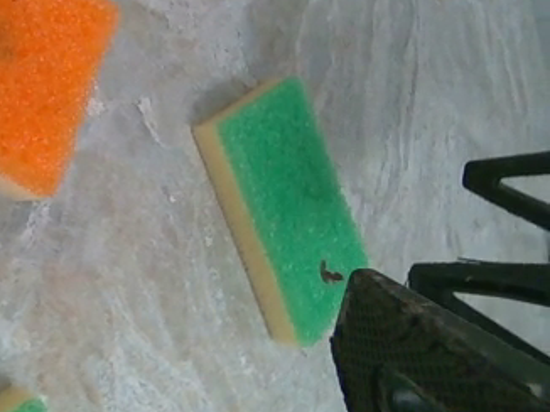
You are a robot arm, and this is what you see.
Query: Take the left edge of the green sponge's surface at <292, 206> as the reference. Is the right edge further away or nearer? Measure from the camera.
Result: further away
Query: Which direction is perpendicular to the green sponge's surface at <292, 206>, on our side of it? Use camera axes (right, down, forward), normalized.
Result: [0.79, -0.04, -0.61]
